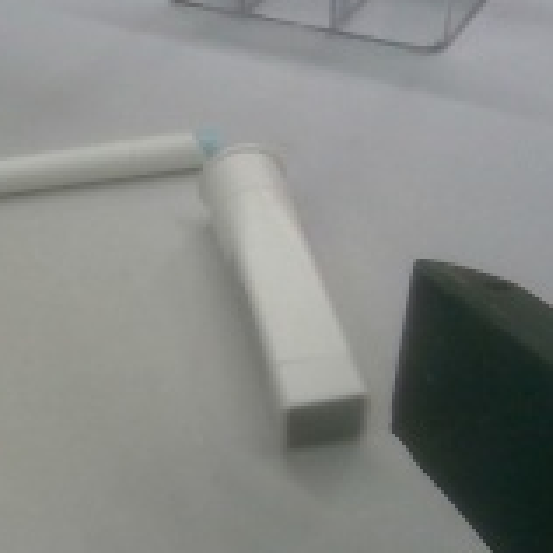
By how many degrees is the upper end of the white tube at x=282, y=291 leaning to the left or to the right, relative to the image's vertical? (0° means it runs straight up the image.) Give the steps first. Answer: Ends: upper x=227, y=150; lower x=340, y=439
Result: Left by 21°
